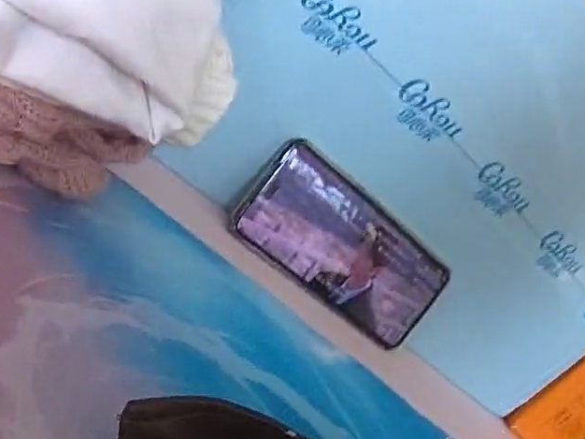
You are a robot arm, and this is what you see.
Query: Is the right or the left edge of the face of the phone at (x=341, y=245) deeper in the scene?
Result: The right edge
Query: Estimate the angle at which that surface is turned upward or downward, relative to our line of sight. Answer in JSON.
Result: {"direction": "down", "degrees": 17}
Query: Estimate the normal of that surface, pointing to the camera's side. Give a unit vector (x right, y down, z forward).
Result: (0.35, 0.23, -0.91)
